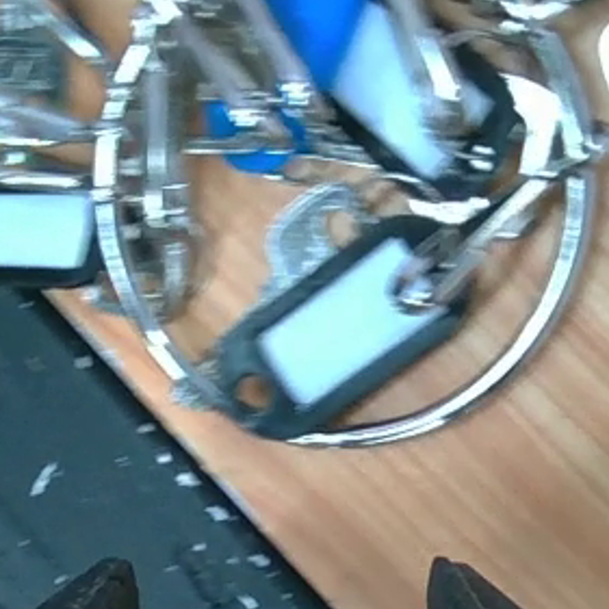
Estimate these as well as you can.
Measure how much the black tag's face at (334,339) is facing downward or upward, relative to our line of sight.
3° down.

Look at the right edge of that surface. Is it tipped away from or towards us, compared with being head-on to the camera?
Towards.

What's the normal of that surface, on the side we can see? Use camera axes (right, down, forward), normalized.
[-0.37, 0.02, -0.93]

